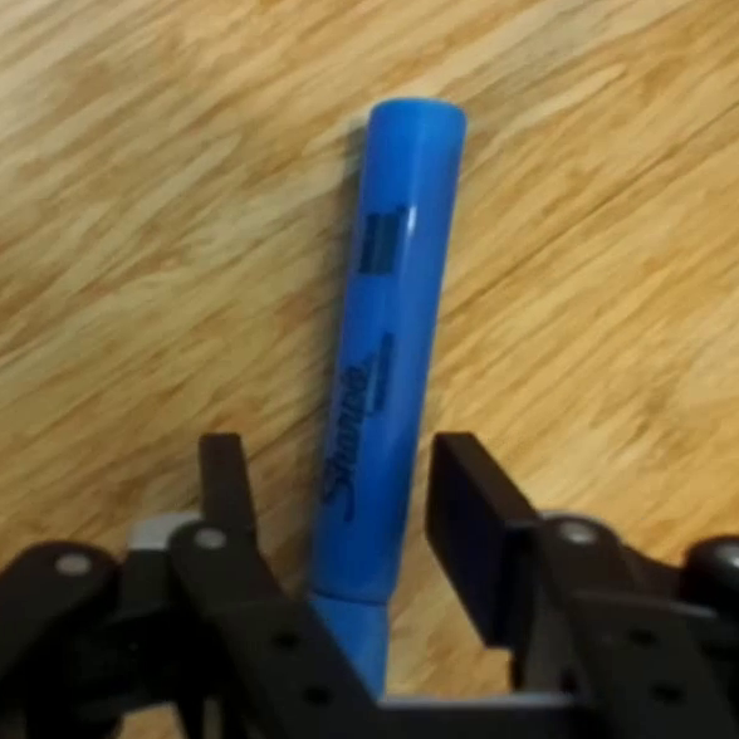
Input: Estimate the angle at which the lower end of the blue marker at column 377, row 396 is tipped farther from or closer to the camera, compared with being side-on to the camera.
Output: closer to the camera by 1°
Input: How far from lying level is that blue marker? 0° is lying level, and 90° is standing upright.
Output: 3°
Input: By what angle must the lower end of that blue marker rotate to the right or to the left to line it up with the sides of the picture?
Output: turn it to the right by 9°
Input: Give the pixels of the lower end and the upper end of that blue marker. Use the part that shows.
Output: column 332, row 686 and column 422, row 99
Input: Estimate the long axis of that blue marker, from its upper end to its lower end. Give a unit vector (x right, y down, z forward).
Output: (-0.14, 0.99, -0.05)
